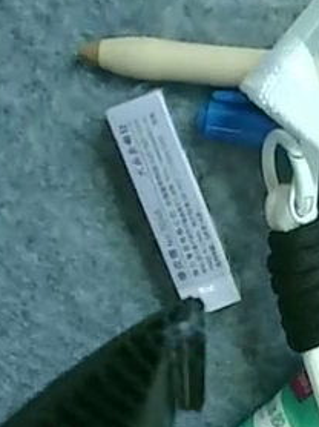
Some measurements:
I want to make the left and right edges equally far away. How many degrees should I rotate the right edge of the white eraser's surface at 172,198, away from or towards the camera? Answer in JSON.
{"turn": "away", "degrees": 5}
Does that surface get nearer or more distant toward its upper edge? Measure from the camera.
nearer
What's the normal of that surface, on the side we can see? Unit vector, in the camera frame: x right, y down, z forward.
x=-0.10, y=0.20, z=-0.97
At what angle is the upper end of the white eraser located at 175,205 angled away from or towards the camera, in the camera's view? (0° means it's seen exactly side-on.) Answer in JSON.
{"direction": "towards", "degrees": 9}
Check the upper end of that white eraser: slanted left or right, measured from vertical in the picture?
left
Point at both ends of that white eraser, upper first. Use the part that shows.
131,99 and 218,310
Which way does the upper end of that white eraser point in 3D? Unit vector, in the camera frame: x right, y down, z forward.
x=-0.38, y=-0.91, z=-0.15
